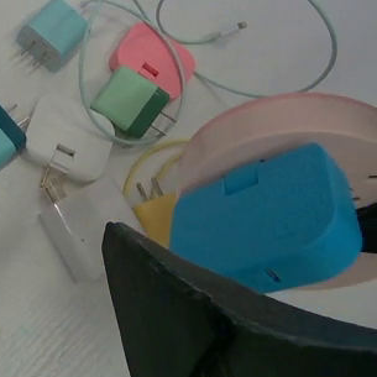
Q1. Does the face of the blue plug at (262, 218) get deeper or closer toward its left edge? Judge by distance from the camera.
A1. Deeper.

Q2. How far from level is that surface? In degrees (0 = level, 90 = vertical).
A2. 72°.

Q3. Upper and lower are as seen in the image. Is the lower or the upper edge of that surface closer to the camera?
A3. Lower.

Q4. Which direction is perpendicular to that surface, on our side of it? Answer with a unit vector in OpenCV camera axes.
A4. (-0.53, -0.64, -0.55)

